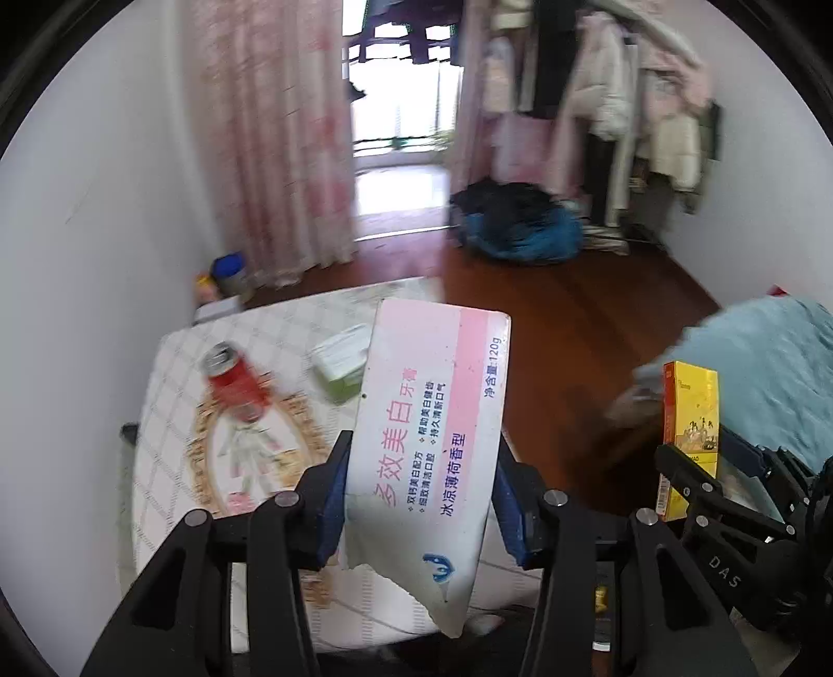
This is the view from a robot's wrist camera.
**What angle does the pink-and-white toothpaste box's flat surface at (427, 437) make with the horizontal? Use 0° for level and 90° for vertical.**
28°

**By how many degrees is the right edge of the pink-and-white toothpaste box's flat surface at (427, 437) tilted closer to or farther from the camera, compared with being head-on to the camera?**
Closer by 1°

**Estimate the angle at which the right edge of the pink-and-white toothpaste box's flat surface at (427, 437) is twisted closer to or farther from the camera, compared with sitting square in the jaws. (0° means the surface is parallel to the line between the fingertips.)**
Closer by 4°

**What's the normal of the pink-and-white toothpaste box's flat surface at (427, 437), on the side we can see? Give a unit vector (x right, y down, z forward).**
[-0.06, -0.27, -0.96]

